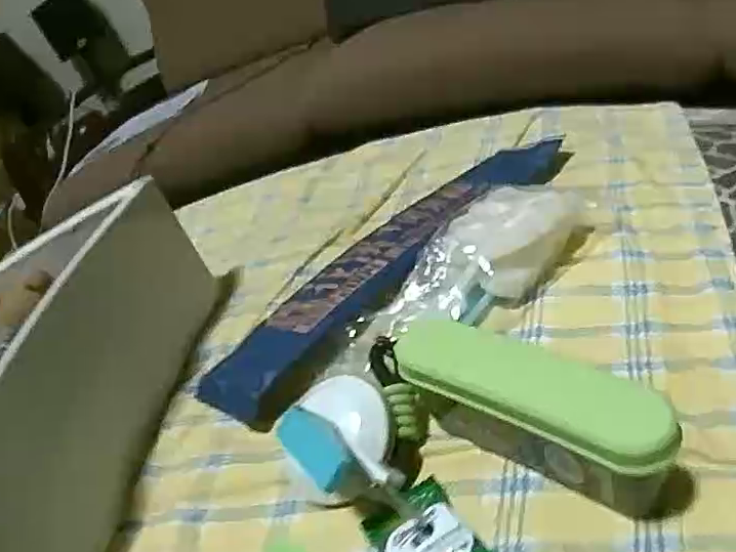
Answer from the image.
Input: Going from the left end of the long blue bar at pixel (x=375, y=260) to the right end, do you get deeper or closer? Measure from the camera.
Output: Deeper
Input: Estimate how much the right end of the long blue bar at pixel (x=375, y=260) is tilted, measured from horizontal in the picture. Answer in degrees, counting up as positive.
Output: 40
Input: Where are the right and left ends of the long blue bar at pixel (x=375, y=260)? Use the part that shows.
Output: (x=554, y=131) and (x=214, y=412)
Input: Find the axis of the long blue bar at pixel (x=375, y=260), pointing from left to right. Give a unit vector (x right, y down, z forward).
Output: [0.61, -0.55, 0.56]
